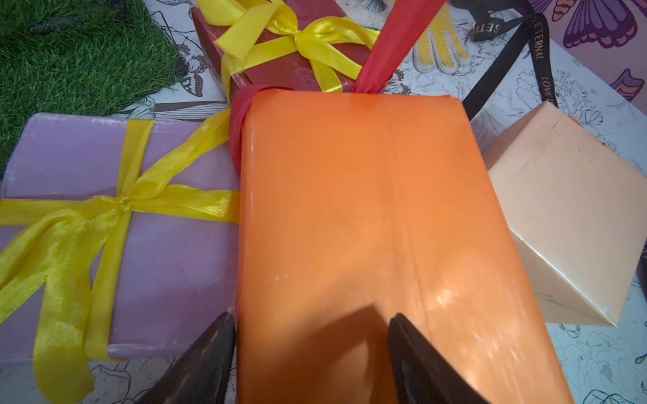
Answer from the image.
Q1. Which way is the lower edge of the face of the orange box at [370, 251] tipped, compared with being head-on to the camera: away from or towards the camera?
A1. towards the camera

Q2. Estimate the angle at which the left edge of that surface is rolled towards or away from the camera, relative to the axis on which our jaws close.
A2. towards the camera by 9°

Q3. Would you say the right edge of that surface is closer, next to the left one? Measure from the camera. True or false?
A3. false

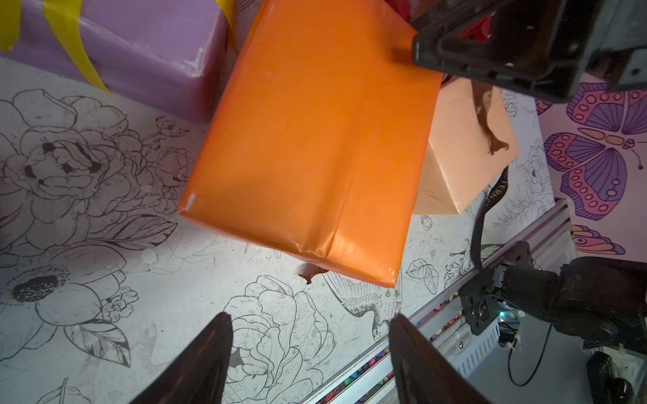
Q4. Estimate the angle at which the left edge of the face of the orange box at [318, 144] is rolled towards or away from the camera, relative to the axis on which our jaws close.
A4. towards the camera by 25°

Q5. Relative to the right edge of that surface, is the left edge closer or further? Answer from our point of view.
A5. closer

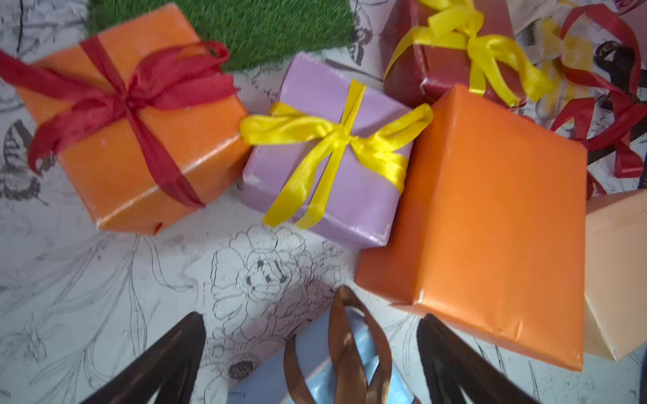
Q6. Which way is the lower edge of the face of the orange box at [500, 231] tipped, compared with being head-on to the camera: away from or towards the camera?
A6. towards the camera

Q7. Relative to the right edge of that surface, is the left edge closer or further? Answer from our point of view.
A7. closer

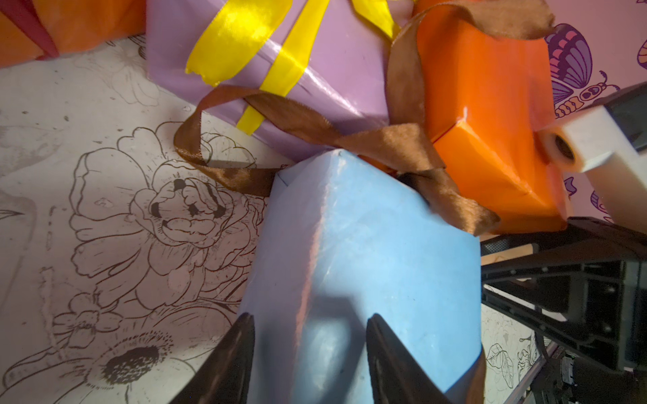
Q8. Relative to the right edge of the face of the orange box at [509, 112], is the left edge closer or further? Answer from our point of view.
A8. closer

